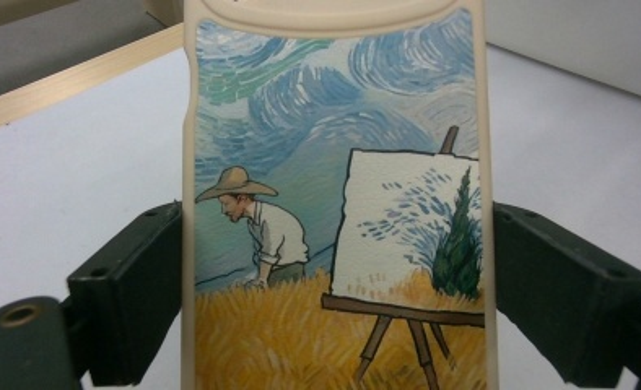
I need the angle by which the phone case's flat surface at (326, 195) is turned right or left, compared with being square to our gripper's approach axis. Left by 1 degree
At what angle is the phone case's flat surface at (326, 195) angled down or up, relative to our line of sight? Up by 5 degrees
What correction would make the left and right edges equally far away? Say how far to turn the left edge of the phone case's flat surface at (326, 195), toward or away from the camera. Turn it away from the camera by 2 degrees
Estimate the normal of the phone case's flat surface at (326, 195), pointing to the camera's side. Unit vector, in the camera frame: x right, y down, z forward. [0.02, -0.09, -1.00]
